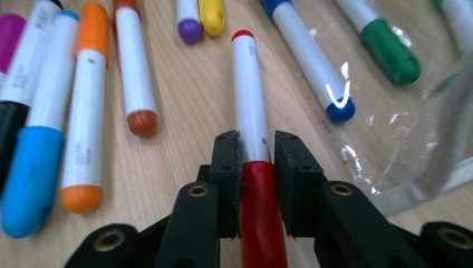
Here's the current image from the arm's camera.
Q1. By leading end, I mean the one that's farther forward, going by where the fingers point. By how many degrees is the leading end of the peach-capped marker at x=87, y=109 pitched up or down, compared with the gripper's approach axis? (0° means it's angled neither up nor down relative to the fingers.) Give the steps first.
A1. Ends: upper x=95, y=2; lower x=79, y=213
Axis, lower to upper (right, down, forward): x=-0.19, y=-0.89, z=0.42
Fingers: x=-0.01, y=-0.29, z=0.96
Result: up by 47°

